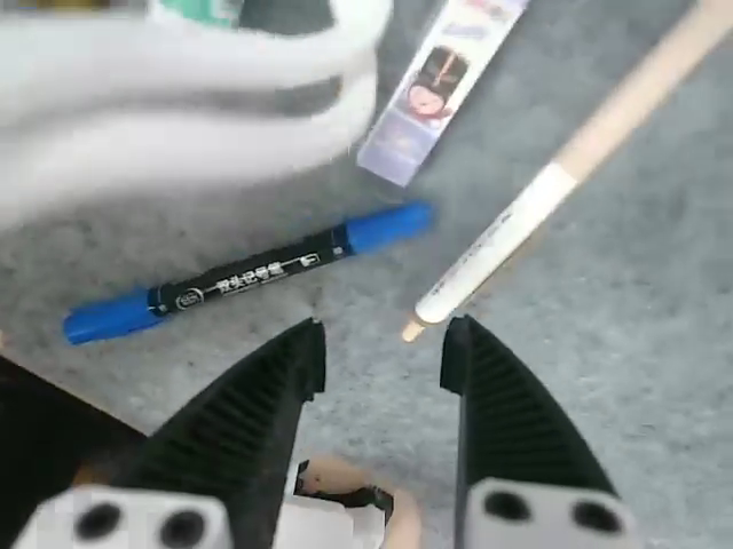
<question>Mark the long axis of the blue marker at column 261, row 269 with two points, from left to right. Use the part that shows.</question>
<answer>column 64, row 335 and column 433, row 210</answer>
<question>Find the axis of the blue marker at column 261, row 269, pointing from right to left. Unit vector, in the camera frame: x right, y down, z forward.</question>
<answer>x=-0.92, y=0.29, z=0.28</answer>
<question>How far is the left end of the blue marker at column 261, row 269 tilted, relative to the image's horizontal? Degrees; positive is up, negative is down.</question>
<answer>-19</answer>
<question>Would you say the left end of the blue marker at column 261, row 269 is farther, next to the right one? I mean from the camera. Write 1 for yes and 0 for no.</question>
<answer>1</answer>
